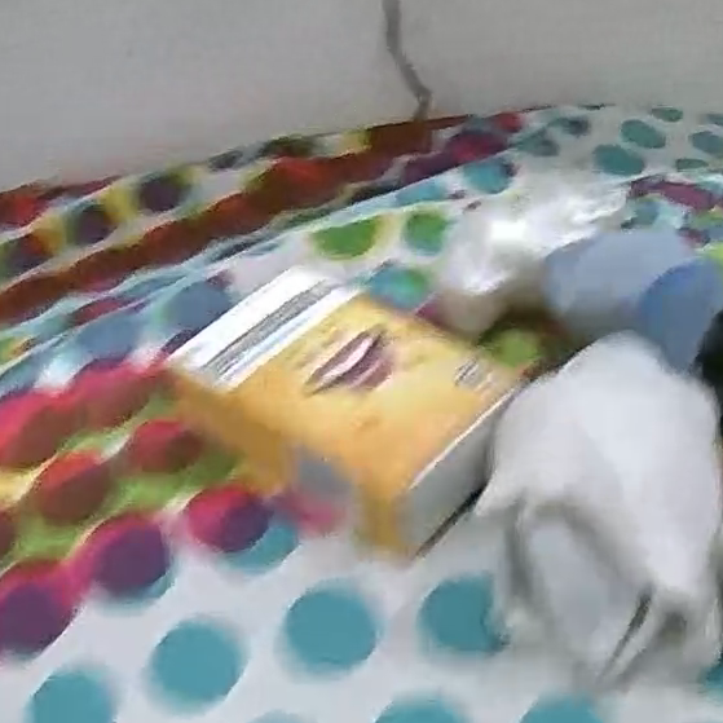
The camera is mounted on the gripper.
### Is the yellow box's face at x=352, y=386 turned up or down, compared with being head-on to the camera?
Up

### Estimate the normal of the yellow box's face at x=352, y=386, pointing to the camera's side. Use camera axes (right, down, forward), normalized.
(-0.08, -0.74, -0.67)

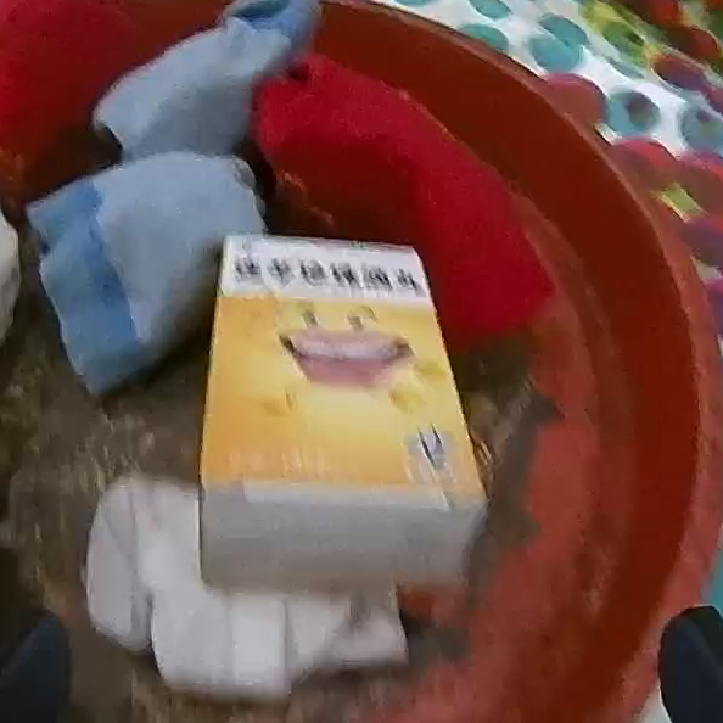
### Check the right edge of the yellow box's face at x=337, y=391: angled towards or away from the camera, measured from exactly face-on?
Away

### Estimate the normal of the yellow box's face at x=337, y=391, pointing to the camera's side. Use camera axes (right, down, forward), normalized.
(0.15, -0.75, -0.65)

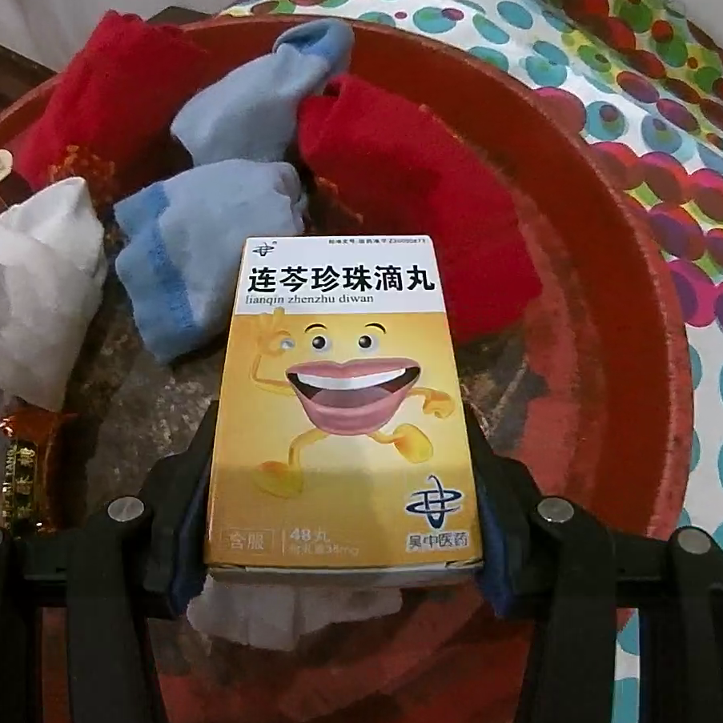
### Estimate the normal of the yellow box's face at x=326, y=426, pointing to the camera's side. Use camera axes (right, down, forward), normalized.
(0.05, -0.52, -0.85)

